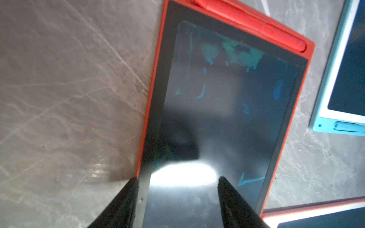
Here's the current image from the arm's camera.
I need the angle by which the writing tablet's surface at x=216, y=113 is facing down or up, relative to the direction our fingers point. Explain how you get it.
Normal (right, down, forward): (0.27, 0.21, -0.94)
Fingers: (-0.03, -0.46, 0.89)
Result: 15 deg up.
